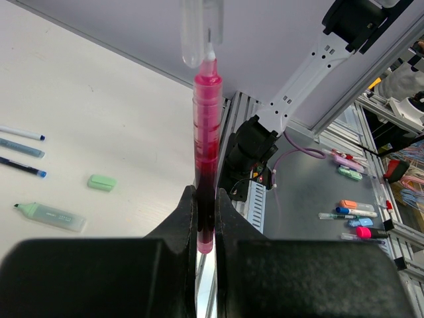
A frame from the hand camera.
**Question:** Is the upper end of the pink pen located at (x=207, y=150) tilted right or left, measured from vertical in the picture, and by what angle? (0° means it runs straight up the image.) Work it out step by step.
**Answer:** Ends: upper (x=209, y=43); lower (x=204, y=253)
Result: right by 1°

